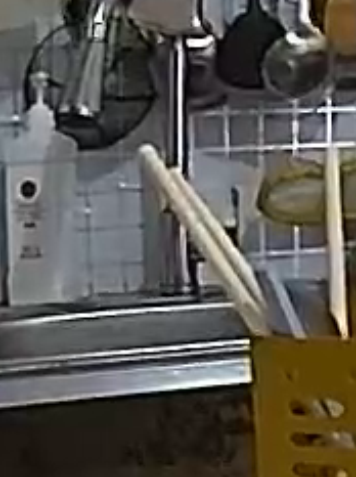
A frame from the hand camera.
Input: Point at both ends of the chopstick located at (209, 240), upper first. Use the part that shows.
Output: (148, 146) and (271, 332)
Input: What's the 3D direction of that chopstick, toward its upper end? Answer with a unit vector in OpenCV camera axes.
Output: [-0.57, -0.82, -0.01]
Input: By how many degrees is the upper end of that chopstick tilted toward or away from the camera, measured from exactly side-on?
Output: 1 deg toward
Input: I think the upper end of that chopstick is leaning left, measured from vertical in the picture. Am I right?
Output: yes
